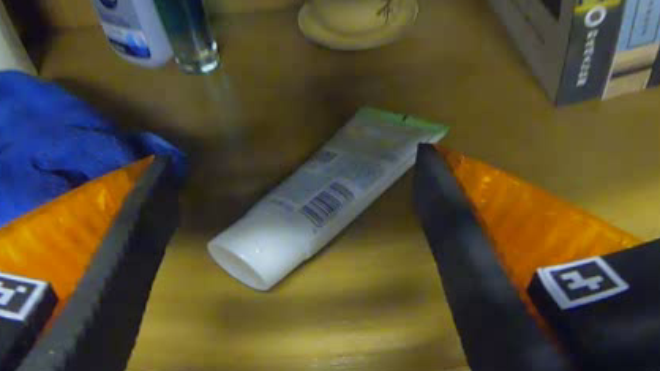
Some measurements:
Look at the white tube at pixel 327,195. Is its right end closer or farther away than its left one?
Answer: Farther away
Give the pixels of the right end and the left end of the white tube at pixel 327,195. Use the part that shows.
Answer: 415,106 and 231,277
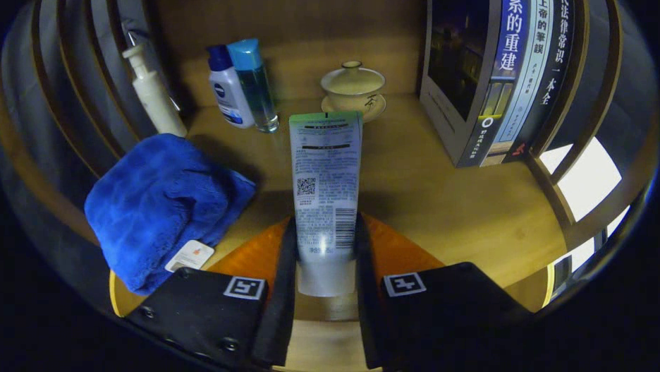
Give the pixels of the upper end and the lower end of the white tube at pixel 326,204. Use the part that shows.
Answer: 326,111 and 326,296
